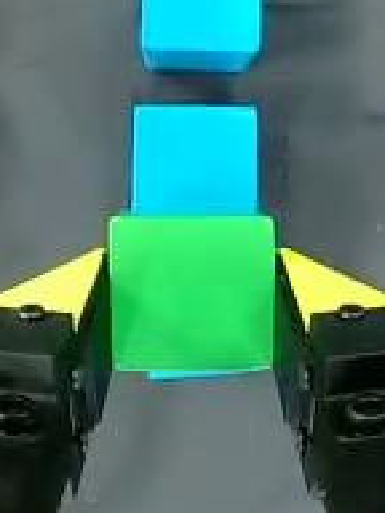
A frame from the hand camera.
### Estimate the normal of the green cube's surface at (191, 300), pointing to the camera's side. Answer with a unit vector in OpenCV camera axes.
(0.03, 0.09, -1.00)

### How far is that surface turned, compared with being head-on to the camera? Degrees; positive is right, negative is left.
1

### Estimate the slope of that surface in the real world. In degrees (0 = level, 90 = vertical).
5°

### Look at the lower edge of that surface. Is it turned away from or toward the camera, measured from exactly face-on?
away

